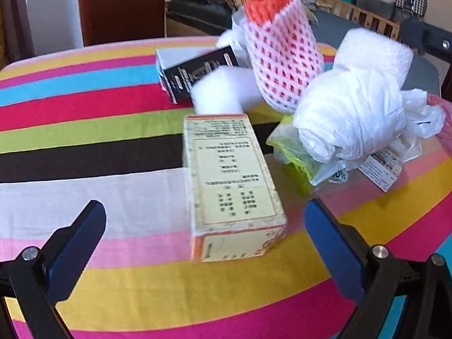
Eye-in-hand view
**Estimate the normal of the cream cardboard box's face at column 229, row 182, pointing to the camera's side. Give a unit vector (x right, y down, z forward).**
x=0.11, y=-0.64, z=-0.76

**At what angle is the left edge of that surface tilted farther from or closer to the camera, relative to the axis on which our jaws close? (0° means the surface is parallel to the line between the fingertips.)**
closer by 2 degrees

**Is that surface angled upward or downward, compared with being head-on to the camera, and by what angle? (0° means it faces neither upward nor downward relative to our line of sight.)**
up by 37 degrees

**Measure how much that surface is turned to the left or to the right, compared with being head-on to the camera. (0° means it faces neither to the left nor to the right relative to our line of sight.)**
right by 8 degrees

